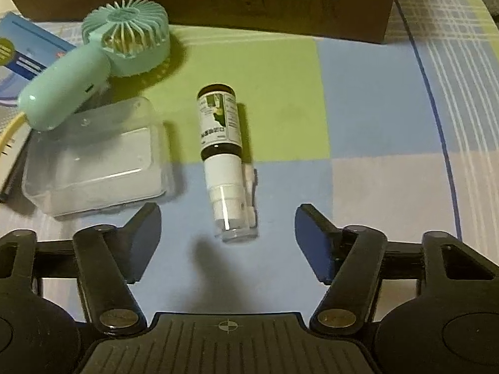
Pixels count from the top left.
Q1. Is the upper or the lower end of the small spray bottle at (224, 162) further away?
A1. The upper end.

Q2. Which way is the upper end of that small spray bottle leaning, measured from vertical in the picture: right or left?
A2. Left.

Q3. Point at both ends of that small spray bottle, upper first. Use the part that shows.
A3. (211, 84) and (238, 241)

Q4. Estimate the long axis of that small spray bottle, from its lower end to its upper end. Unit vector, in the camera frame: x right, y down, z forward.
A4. [-0.18, -0.96, 0.23]

